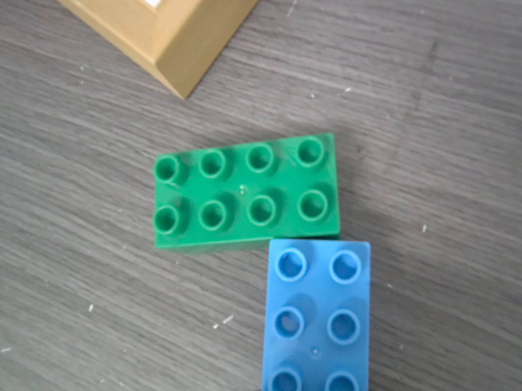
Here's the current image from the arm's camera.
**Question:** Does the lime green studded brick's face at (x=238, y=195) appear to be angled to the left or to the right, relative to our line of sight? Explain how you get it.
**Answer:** Normal (right, down, forward): [-0.31, -0.30, -0.90]
Result: to the left

